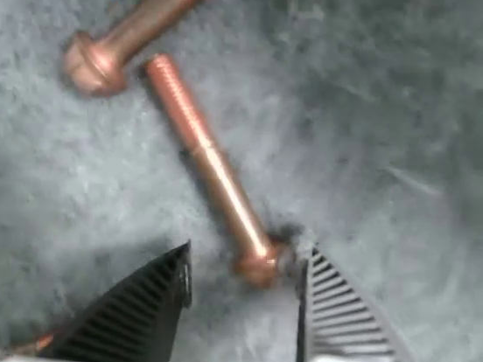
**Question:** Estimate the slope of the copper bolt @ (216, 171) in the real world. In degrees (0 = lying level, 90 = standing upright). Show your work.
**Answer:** Ends: lower (275, 283); upper (155, 56)
Axis, upper to lower (right, down, forward): x=0.45, y=0.88, z=0.16
Up: x=-0.07, y=0.25, z=-0.97
Result: 2 degrees

